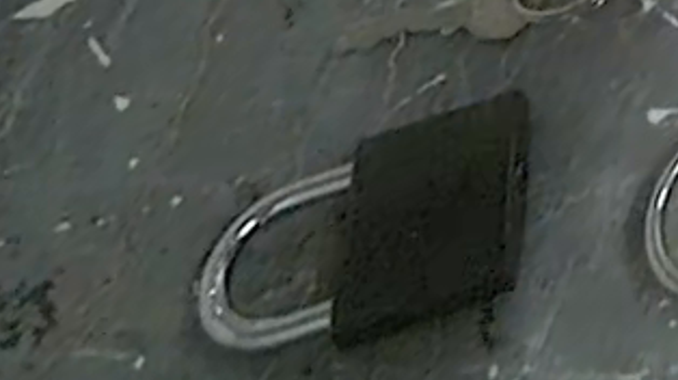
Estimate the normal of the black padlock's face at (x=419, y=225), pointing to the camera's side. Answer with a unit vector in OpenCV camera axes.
(-0.32, -0.36, -0.88)
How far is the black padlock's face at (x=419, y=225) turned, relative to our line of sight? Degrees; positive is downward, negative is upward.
-21
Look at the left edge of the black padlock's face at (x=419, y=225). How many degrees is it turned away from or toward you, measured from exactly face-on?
18° away
